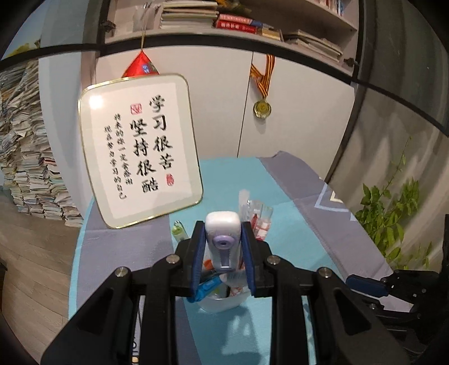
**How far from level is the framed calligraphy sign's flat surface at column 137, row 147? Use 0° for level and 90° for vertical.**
64°

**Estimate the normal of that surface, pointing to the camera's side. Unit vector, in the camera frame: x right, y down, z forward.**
(0.51, 0.18, -0.84)

